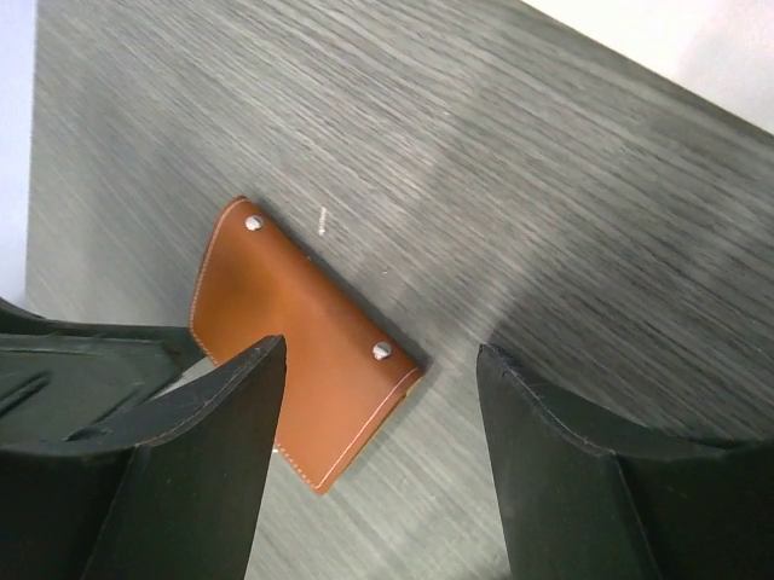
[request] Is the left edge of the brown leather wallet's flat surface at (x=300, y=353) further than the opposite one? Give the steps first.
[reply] Normal (right, down, forward): x=-0.56, y=0.22, z=-0.80
Result: Yes
